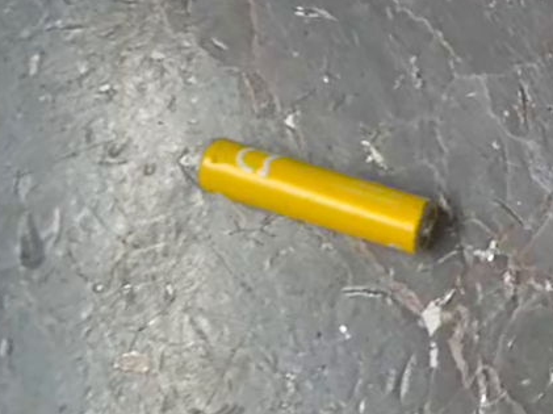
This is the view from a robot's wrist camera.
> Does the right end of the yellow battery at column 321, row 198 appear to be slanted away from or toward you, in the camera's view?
Toward me
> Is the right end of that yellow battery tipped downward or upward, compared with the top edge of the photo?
Downward
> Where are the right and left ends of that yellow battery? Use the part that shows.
column 431, row 230 and column 199, row 162
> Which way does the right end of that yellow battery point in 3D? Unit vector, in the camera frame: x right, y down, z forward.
[0.86, 0.27, -0.44]
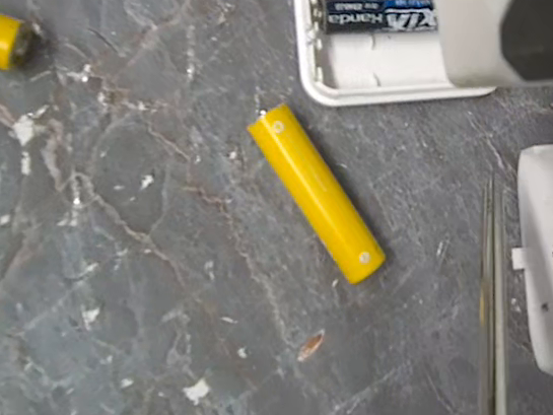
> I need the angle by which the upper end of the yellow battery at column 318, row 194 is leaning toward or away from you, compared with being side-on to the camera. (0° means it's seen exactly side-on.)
Toward me by 2°
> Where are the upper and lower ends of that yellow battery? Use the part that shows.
column 267, row 111 and column 369, row 276
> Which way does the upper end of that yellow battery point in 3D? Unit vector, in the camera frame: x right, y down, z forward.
[-0.55, -0.84, -0.01]
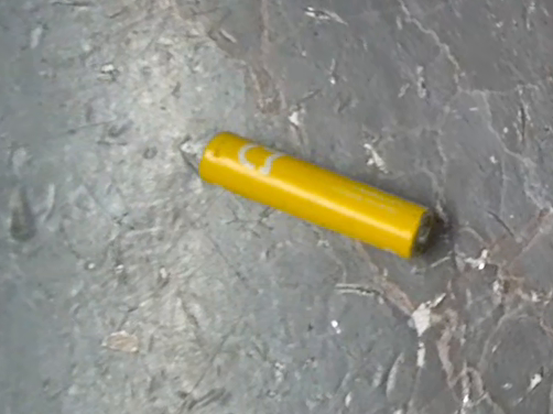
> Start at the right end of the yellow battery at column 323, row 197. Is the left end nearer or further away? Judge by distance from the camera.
Further away
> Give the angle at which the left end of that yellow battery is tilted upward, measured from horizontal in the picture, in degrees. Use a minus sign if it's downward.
21
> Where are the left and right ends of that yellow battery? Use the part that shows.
column 202, row 152 and column 430, row 237
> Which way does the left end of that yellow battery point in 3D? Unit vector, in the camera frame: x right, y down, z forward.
[-0.84, -0.36, 0.40]
